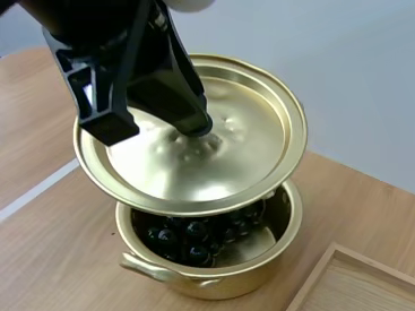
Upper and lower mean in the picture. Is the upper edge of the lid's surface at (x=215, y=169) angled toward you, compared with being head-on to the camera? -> no
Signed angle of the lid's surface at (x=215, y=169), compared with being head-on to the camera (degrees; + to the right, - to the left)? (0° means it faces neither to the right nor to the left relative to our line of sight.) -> -5
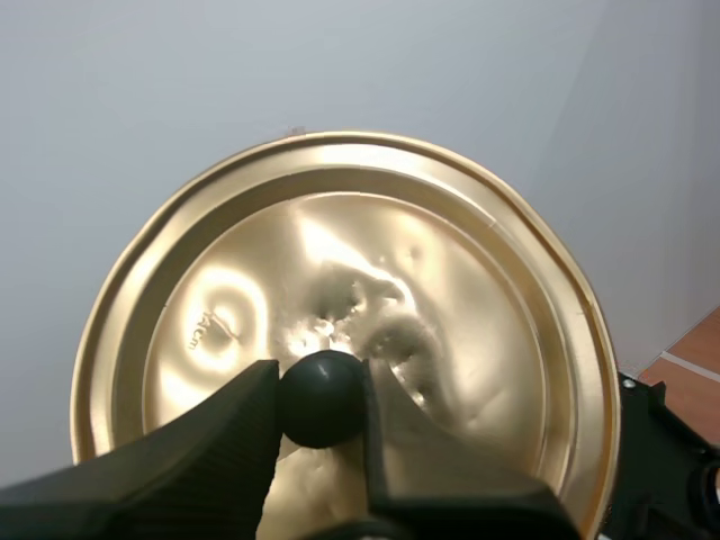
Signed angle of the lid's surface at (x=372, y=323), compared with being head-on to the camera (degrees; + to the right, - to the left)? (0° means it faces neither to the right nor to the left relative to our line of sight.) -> -1
